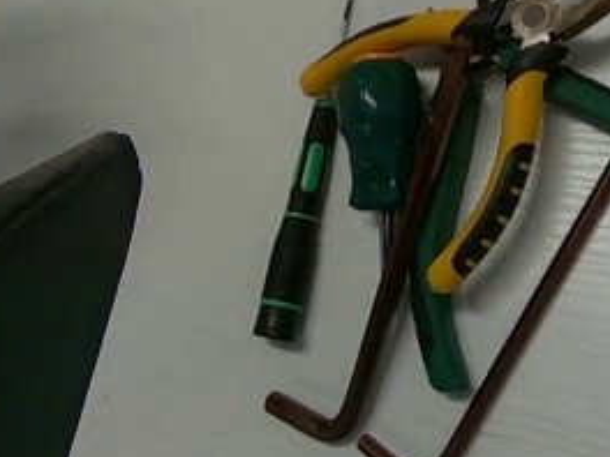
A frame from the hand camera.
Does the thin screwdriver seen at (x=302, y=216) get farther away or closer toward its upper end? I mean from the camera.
farther away

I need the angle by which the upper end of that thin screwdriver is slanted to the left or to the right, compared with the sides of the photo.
13° right

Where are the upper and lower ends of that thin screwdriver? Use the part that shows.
(x=329, y=95) and (x=274, y=342)

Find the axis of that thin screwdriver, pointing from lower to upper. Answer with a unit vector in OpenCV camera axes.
(0.21, -0.96, 0.17)

